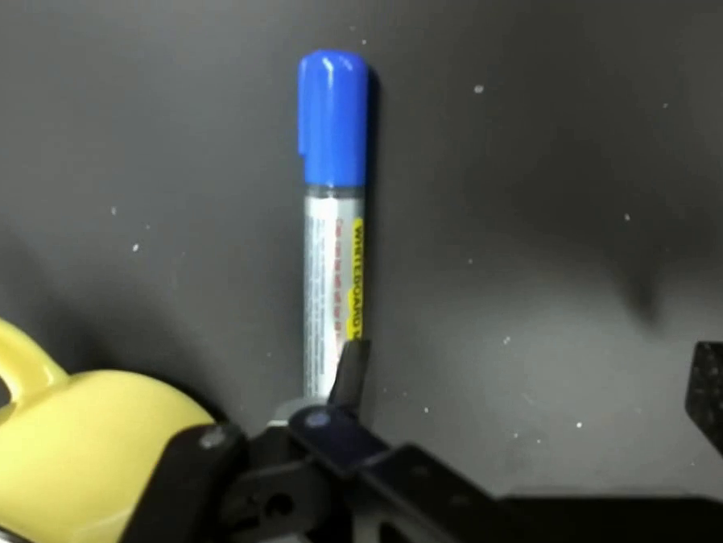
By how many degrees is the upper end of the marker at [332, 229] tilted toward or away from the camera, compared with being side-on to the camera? 10° toward
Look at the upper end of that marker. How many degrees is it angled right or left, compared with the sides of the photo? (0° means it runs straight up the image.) 1° right
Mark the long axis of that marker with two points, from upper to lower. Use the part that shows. [334, 51] and [330, 398]
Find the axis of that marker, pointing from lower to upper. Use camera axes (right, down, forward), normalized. [0.03, -0.97, -0.23]
